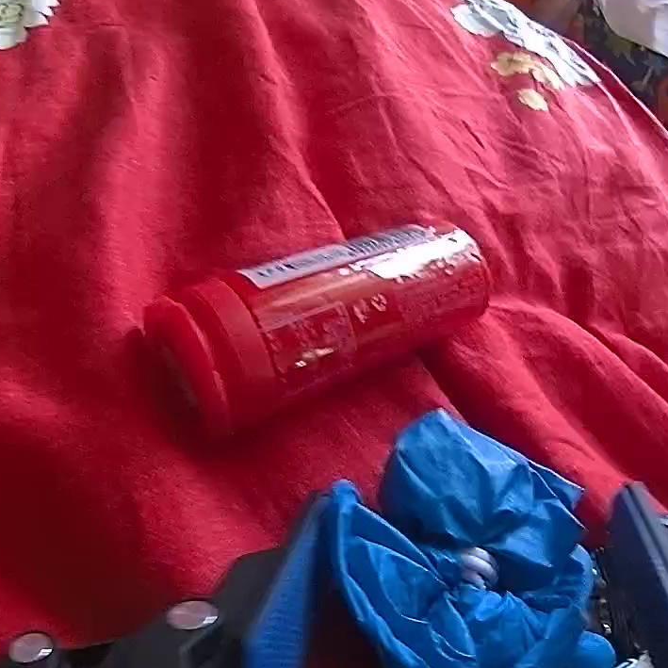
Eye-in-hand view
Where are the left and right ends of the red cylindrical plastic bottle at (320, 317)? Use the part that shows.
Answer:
(160, 378) and (484, 261)
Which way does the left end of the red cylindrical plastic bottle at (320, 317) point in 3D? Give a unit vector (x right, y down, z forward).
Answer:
(-0.79, 0.30, -0.54)
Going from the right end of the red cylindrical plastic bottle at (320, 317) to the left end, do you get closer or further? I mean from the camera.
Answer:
closer
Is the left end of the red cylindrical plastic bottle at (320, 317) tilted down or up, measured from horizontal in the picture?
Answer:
down
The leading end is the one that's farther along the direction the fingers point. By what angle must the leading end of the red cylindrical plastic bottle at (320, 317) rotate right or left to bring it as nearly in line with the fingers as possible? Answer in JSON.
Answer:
{"turn": "left", "degrees": 41}
